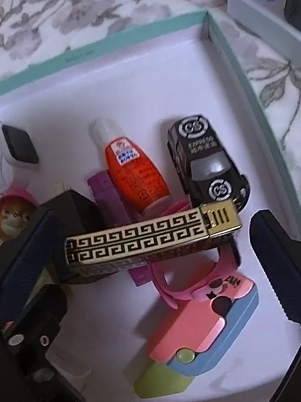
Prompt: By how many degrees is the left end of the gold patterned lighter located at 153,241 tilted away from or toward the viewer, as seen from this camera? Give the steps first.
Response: Ends: left 66,260; right 239,215
Axis, right to left (right, down, forward): [-0.96, 0.26, 0.04]
Result: 4° away from the viewer

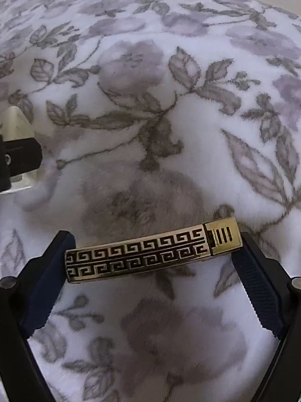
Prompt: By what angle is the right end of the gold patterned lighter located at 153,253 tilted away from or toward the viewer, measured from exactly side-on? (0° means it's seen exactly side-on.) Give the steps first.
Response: Ends: right 239,230; left 65,267
Axis, left to right (right, down, forward): [0.98, -0.20, 0.08]
Result: 3° away from the viewer

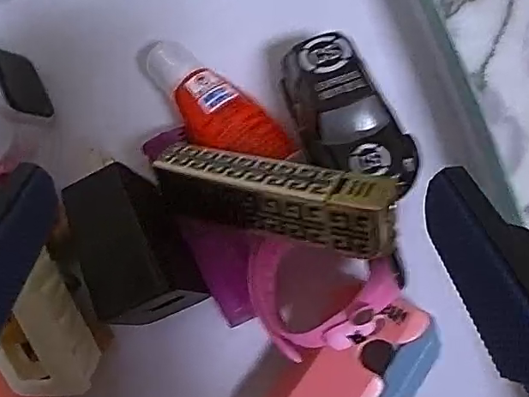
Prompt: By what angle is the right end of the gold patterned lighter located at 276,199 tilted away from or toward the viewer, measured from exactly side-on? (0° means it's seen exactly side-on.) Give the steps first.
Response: Ends: right 401,223; left 151,168
Axis, left to right (right, down, forward): [0.86, 0.20, -0.47]
Result: 29° toward the viewer

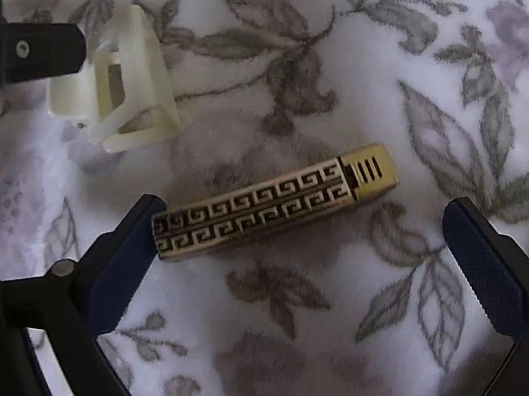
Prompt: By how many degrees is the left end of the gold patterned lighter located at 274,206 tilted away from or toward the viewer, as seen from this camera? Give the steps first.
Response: Ends: left 154,241; right 393,162
Axis, right to left (right, down, forward): [-0.94, 0.32, 0.07]
Result: 3° away from the viewer

